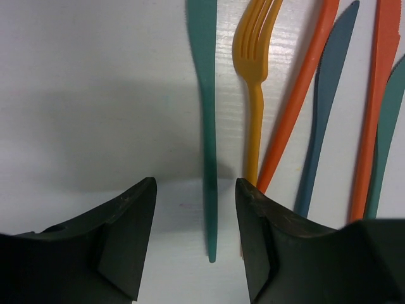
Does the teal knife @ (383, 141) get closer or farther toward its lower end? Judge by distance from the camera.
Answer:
Farther.
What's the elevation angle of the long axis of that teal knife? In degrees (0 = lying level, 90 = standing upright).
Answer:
1 degree.
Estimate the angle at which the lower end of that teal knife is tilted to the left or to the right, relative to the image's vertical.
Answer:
Left by 10 degrees.
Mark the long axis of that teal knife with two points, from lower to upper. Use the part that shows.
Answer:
(370, 219) and (397, 57)
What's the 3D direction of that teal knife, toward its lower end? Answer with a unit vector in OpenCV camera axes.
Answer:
(0.15, 0.90, 0.41)
